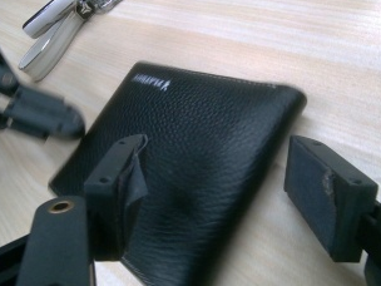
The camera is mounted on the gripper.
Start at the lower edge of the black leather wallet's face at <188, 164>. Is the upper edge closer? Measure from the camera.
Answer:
No
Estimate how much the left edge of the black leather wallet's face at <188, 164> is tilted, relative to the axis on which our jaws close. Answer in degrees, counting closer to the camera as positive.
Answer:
-25
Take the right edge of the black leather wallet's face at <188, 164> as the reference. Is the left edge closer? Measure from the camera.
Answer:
No
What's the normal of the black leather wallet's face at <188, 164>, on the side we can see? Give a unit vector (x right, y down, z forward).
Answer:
[-0.41, -0.42, -0.81]
